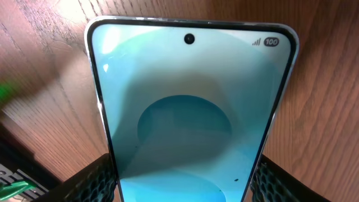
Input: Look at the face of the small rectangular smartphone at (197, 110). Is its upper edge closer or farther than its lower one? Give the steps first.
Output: Normal (right, down, forward): [-0.07, 0.47, -0.88]
Result: closer
